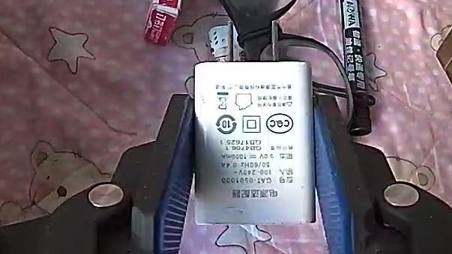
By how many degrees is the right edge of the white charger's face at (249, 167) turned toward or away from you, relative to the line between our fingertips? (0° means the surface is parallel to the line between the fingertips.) Toward by 3°
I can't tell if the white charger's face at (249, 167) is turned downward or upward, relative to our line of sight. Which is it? Down
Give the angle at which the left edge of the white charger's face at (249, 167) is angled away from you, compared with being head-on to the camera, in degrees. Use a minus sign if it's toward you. 2
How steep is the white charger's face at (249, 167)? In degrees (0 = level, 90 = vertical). 29°
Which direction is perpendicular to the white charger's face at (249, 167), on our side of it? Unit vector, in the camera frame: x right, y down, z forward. [-0.09, 0.08, -0.99]
